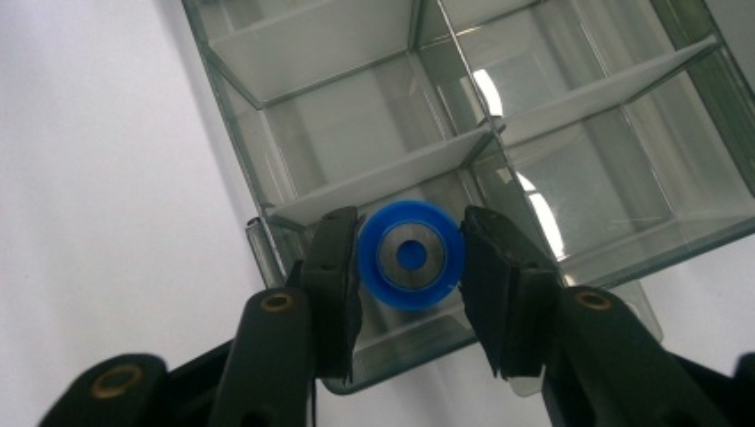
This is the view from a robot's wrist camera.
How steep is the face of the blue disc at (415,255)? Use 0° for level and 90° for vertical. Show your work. Normal (right, down, forward): (0.02, 0.07, -1.00)
Up: (-0.03, -0.10, -0.99)
Result: 10°
